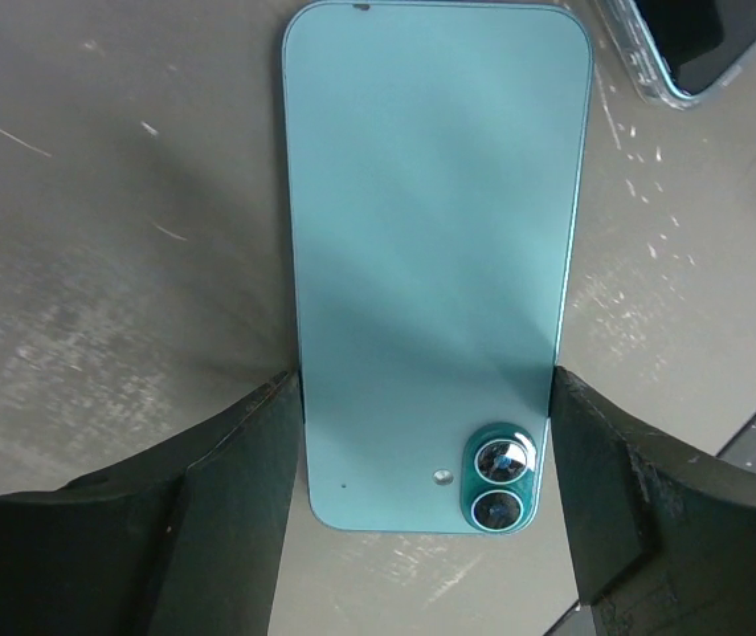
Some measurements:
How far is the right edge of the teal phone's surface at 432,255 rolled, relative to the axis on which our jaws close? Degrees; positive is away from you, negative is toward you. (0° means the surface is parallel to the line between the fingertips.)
3
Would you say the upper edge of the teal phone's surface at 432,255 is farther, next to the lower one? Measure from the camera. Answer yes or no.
No.
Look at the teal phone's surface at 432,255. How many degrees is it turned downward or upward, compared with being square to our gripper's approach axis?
29° up.
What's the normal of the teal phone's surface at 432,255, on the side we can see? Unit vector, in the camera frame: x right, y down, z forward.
[-0.05, 0.35, -0.93]
